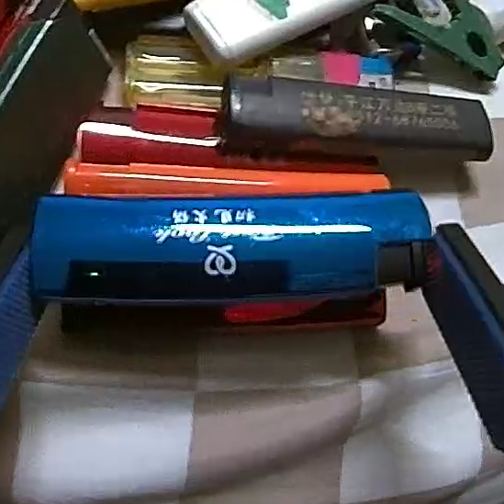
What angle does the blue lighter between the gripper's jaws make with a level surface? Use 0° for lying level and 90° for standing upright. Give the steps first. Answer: Ends: right (433, 238); left (29, 255)
Axis, left to right (right, down, forward): x=0.99, y=-0.05, z=0.11
Up: x=0.21, y=-0.19, z=-0.96
Result: 6 degrees
